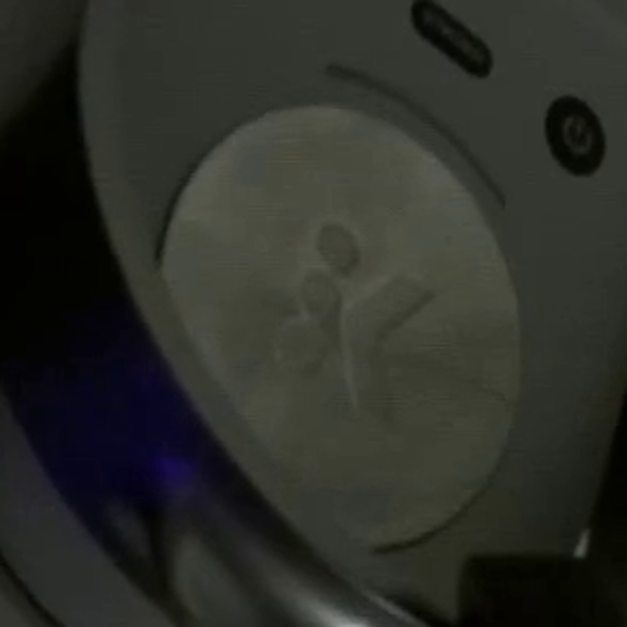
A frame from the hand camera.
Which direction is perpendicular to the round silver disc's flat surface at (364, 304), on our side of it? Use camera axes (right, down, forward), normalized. (0.52, -0.22, -0.82)
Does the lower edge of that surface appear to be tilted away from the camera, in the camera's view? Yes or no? no
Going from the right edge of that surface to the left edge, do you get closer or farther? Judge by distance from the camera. closer
